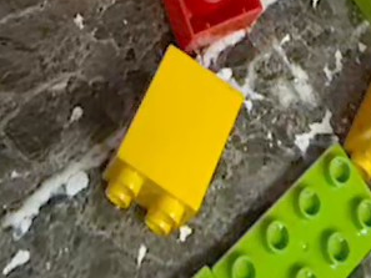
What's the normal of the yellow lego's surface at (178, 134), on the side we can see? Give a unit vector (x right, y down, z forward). (0.24, -0.21, -0.95)
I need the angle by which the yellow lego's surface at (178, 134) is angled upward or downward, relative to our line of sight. 13 deg upward
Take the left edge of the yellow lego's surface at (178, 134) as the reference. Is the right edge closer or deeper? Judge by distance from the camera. Deeper
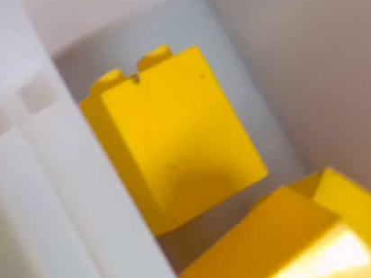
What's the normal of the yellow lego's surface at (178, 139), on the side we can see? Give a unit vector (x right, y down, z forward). (0.45, -0.31, -0.84)
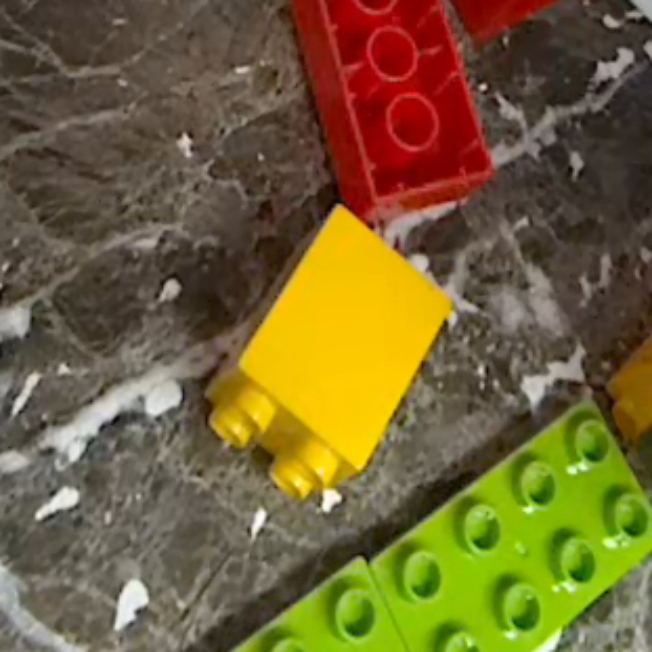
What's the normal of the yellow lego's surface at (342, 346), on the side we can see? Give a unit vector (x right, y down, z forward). (0.29, -0.21, -0.94)
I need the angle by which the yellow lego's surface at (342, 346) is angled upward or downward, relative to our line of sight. 12 deg upward
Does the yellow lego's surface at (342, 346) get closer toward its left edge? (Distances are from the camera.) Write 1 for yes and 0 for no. 1
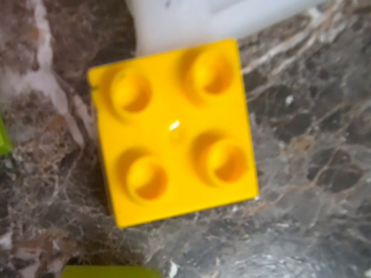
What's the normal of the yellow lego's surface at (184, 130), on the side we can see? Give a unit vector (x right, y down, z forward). (0.27, -0.17, -0.95)
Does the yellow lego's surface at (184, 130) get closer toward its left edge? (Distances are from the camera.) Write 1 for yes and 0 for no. 1
